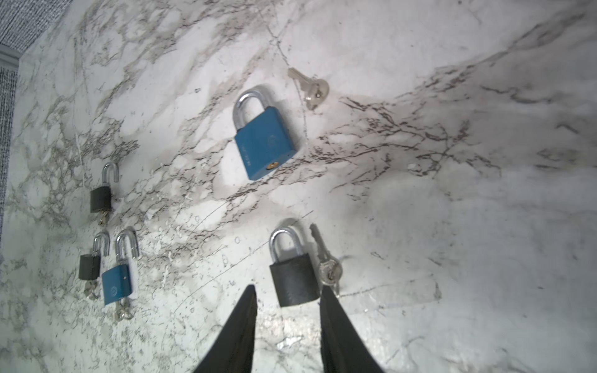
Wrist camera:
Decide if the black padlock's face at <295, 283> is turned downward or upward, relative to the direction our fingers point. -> Upward.
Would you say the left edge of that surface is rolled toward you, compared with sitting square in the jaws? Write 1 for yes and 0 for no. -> 0
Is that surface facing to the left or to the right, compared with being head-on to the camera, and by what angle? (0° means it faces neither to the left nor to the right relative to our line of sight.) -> 24 deg to the left.
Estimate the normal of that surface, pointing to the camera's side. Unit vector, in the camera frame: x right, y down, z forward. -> [-0.37, -0.10, -0.92]
